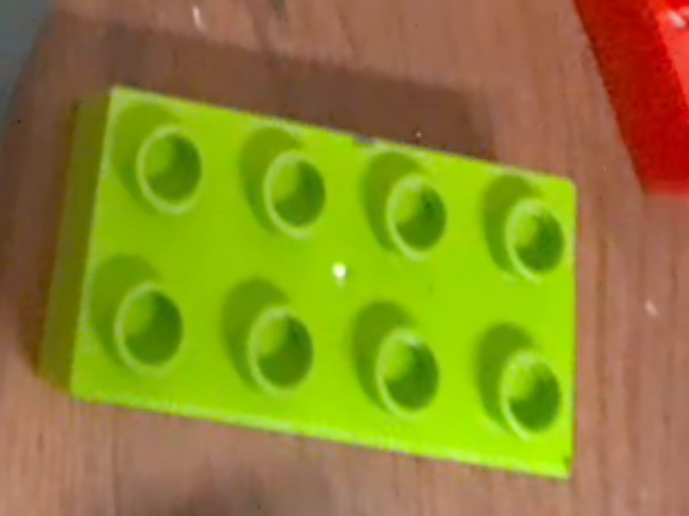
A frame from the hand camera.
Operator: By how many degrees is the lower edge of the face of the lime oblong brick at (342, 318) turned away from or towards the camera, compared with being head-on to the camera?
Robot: towards the camera by 4°
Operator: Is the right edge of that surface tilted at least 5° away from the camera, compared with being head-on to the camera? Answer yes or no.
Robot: yes
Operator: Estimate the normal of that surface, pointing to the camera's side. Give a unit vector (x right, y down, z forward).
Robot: x=0.37, y=-0.10, z=-0.92
